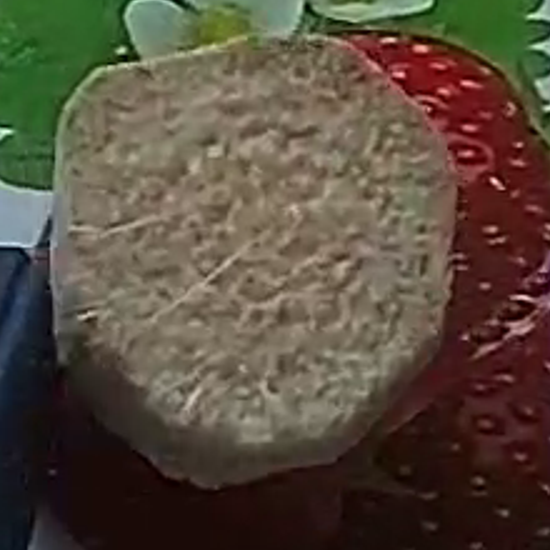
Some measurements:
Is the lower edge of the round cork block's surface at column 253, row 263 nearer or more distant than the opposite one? nearer
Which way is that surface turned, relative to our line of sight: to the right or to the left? to the right
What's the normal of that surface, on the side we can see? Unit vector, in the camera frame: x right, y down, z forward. [0.20, -0.29, -0.94]
